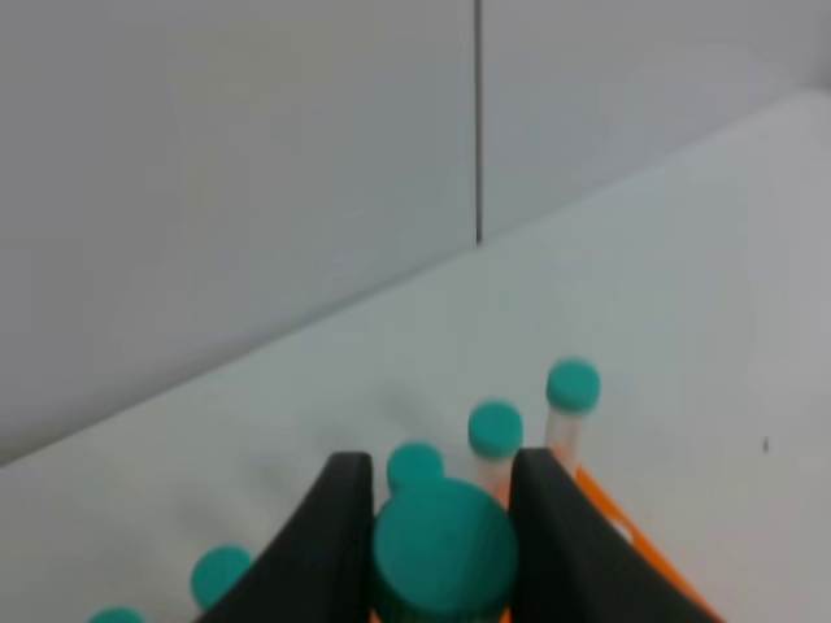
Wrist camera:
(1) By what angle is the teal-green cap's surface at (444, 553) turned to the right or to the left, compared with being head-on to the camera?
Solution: right by 8 degrees
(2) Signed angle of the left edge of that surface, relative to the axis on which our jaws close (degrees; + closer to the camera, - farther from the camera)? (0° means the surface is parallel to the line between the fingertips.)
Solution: 6
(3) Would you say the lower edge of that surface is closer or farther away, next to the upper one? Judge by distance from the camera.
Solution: closer
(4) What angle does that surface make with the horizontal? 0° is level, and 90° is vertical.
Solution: 8 degrees
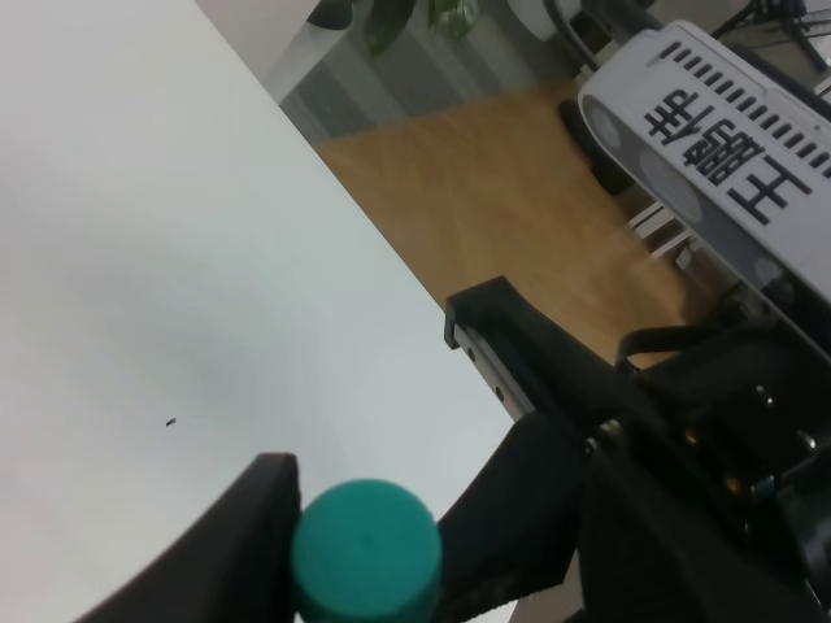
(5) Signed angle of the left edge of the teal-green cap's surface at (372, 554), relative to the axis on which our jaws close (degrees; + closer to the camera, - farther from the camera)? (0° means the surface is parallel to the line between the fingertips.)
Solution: 3
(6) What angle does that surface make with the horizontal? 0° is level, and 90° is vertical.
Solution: 39 degrees
